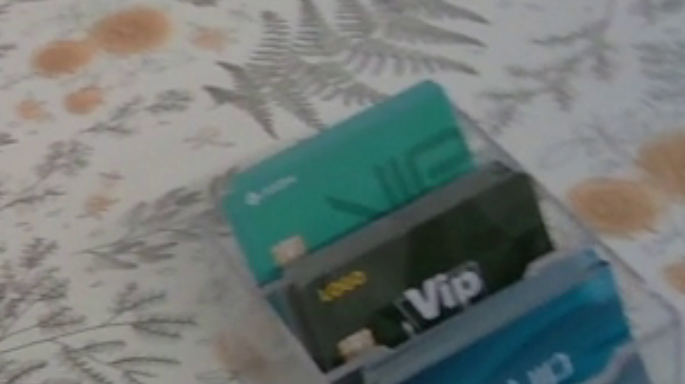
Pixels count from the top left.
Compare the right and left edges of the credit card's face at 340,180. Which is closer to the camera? Left.
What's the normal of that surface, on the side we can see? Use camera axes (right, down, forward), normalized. x=0.49, y=-0.10, z=-0.87
